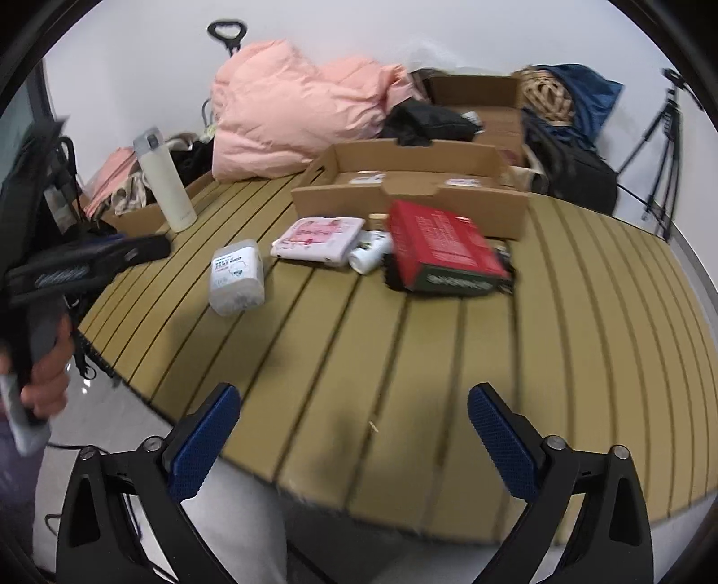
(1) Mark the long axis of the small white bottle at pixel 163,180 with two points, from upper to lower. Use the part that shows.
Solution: 145,131 and 186,228
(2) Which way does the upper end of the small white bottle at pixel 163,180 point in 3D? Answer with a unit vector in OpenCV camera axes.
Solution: x=-0.06, y=-0.67, z=-0.74
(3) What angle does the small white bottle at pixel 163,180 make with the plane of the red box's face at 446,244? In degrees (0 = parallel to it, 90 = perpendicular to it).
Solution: 73°
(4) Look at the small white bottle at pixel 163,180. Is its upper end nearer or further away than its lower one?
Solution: nearer
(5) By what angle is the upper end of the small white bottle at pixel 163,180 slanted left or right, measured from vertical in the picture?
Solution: left by 23°
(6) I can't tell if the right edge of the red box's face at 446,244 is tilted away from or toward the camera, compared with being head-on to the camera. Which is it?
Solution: away
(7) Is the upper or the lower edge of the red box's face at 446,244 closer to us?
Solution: lower
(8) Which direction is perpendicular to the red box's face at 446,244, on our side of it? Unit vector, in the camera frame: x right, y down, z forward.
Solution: x=0.24, y=-0.64, z=-0.73
